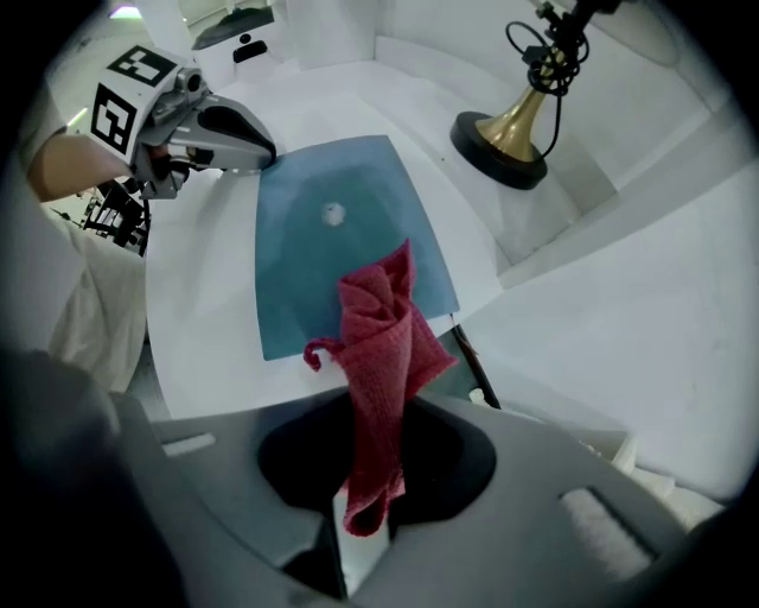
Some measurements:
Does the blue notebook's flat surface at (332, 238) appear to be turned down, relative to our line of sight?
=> nope
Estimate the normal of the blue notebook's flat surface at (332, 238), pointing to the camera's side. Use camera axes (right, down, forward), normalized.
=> [0.05, -0.18, -0.98]
